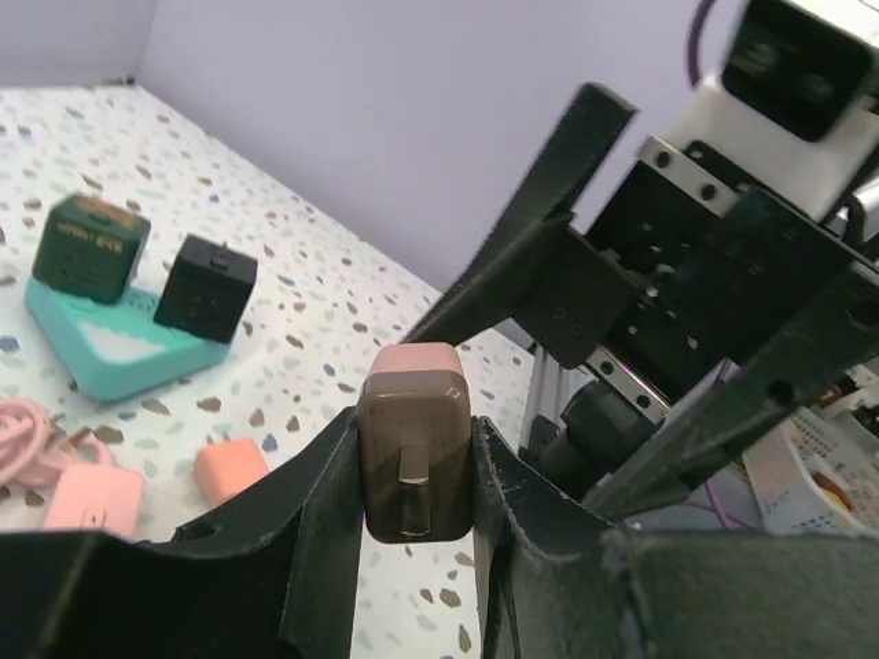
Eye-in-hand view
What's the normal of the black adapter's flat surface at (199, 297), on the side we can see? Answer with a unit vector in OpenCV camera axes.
(0.25, 0.47, -0.85)
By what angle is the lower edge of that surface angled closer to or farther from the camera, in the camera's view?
Farther by 25°.
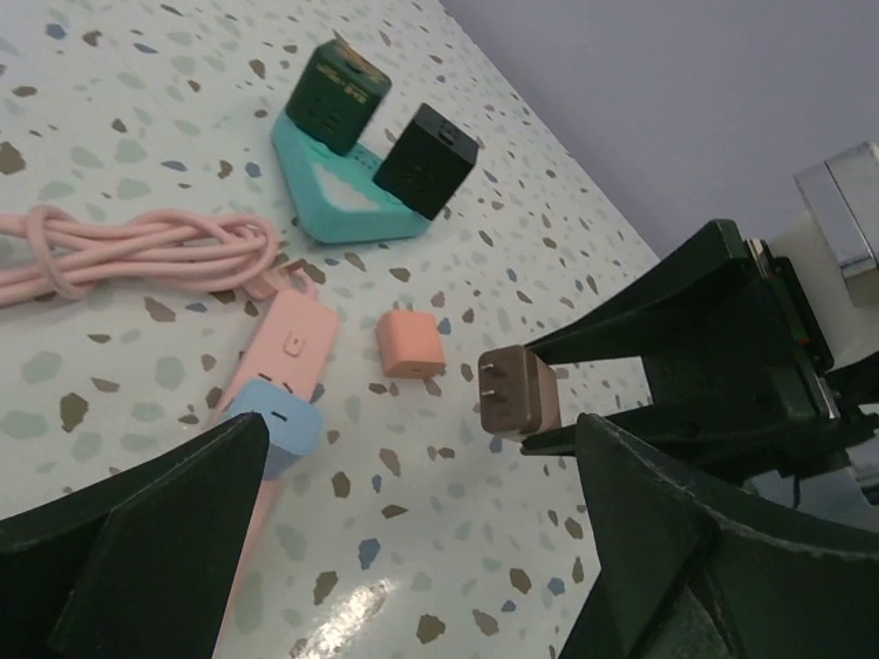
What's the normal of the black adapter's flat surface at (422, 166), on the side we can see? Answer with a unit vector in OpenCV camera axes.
(-0.11, 0.60, -0.79)
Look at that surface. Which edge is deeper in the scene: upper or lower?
Lower.
